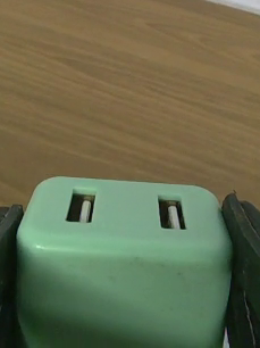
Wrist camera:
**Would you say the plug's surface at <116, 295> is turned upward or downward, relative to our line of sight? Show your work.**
Normal (right, down, forward): [0.01, 0.41, -0.91]
Result: Downward.

